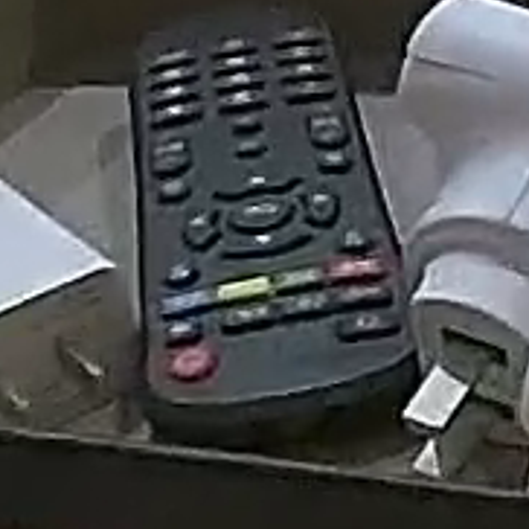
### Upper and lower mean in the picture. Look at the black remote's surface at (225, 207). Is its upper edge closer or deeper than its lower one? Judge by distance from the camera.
Deeper

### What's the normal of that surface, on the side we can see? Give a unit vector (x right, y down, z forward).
(-0.14, -0.84, -0.52)

